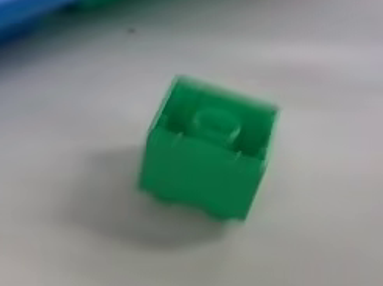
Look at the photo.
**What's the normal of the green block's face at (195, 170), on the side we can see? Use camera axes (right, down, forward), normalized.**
(-0.24, 0.32, -0.92)

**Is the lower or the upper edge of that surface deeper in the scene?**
lower

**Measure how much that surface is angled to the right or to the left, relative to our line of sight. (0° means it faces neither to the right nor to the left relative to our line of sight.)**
15° left

